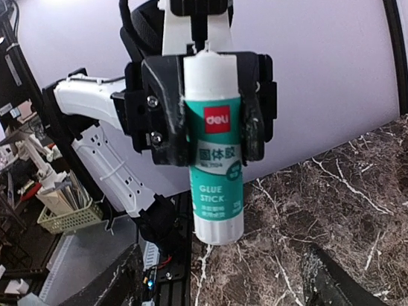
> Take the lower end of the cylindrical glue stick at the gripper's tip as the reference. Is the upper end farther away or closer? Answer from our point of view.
Closer.
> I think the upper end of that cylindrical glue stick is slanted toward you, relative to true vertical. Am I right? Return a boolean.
False
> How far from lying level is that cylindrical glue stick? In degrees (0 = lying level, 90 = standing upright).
67°.
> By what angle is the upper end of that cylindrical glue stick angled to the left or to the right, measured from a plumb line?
22° right.
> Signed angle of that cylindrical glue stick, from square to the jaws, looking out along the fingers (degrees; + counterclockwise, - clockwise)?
1
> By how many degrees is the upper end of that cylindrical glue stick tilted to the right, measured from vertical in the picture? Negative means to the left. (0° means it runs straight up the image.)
-2
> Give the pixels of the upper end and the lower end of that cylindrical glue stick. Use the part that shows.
(x=212, y=51) and (x=219, y=244)
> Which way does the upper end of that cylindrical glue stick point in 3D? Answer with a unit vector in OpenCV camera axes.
[-0.04, -0.95, -0.30]
